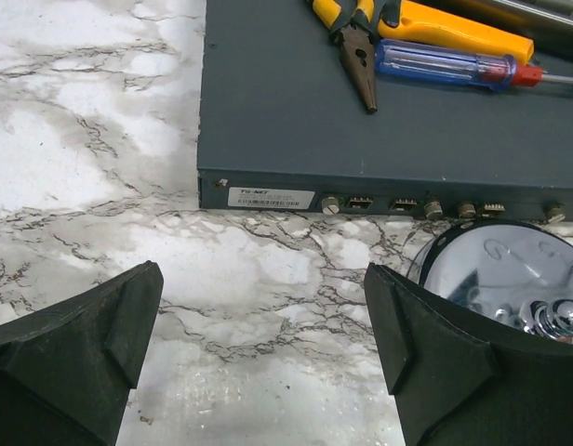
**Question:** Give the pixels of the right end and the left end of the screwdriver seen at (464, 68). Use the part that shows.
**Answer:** (572, 81) and (373, 57)

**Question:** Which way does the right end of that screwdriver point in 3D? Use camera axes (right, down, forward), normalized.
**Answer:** (0.99, 0.06, 0.15)

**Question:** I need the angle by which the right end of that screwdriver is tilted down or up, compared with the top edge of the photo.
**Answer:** 7° down

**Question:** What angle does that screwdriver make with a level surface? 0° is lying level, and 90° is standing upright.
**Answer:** 1°

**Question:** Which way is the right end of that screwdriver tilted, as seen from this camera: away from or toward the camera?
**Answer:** away from the camera

